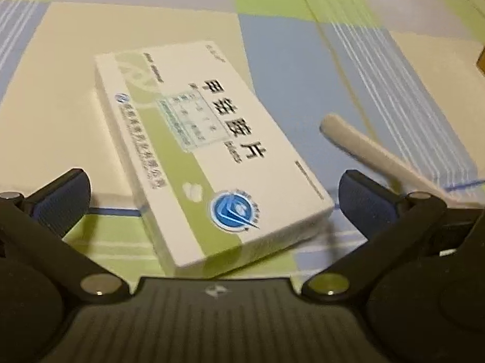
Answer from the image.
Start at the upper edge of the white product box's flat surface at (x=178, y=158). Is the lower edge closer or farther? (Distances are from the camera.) Closer.
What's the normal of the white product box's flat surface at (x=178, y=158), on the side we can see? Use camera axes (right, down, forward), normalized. x=0.20, y=-0.51, z=-0.84
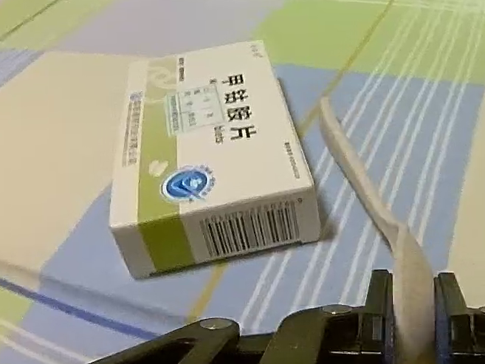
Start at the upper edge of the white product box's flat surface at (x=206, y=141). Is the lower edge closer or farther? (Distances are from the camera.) Closer.
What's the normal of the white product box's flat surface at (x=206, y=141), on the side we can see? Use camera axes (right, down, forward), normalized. x=-0.16, y=-0.76, z=-0.63
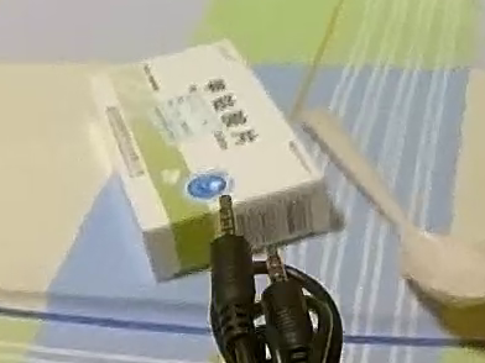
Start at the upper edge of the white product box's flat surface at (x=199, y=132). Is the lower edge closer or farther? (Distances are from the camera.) Closer.
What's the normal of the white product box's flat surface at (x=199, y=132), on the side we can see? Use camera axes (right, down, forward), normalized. x=-0.11, y=-0.78, z=-0.61
